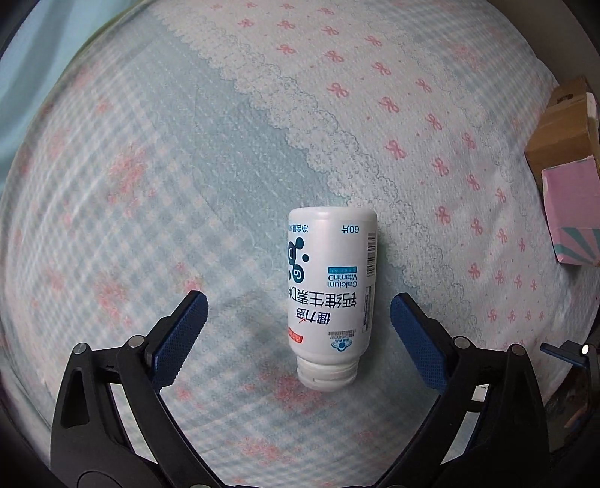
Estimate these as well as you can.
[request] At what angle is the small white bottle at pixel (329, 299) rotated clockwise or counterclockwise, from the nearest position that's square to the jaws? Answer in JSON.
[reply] {"direction": "clockwise", "degrees": 3}
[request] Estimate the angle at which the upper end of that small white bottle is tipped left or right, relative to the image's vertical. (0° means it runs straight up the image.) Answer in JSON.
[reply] {"direction": "right", "degrees": 6}
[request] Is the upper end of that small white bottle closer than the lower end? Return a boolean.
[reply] True
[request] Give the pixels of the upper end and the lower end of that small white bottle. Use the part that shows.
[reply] (337, 206) and (318, 390)
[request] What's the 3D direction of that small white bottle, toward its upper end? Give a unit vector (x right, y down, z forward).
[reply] (0.06, -0.99, -0.10)
